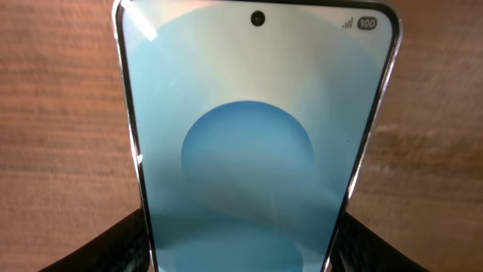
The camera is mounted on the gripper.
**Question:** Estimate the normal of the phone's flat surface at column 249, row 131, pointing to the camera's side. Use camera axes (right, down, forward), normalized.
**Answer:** (0.02, 0.38, -0.93)

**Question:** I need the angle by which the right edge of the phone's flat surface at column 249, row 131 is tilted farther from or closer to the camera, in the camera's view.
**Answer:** farther by 3 degrees

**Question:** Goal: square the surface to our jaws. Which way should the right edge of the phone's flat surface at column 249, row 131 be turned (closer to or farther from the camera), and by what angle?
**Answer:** turn it closer to the camera by 1 degree

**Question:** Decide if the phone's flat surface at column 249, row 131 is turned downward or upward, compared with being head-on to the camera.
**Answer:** down

